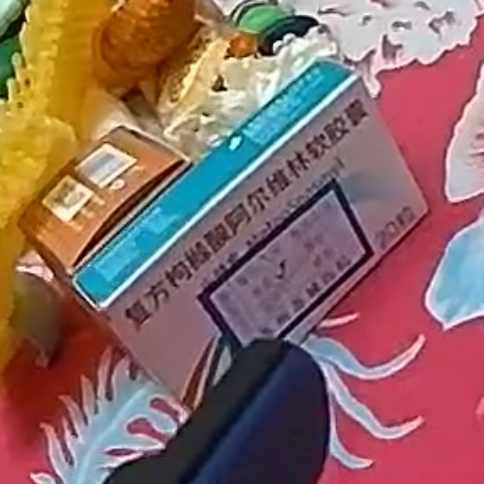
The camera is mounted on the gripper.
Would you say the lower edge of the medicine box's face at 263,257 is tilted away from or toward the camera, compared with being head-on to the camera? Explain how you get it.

Normal (right, down, forward): [0.49, 0.32, -0.81]
Result: Away from the camera

